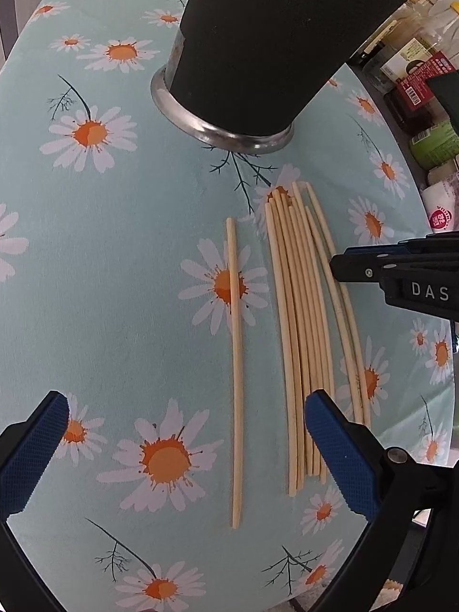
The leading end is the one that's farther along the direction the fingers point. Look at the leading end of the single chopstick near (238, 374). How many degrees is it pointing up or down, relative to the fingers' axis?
up by 69 degrees
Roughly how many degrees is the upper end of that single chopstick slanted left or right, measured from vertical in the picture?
left by 1 degree
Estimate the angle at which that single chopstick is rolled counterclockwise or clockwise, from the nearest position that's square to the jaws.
counterclockwise by 2 degrees
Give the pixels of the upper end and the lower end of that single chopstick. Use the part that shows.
(230, 217) and (236, 529)
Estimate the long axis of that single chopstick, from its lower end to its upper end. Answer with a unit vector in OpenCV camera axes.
[-0.04, -0.99, 0.12]
